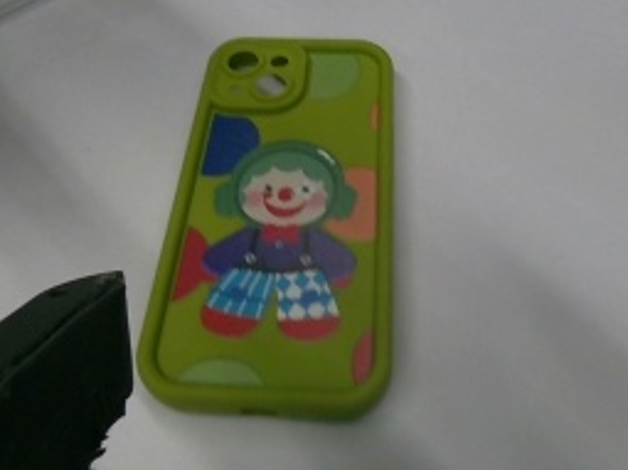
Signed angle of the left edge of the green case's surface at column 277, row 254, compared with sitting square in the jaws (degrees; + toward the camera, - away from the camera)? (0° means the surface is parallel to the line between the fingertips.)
-2
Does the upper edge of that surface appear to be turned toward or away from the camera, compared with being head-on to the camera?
away
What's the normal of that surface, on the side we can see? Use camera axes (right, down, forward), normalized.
x=-0.06, y=-0.52, z=-0.85
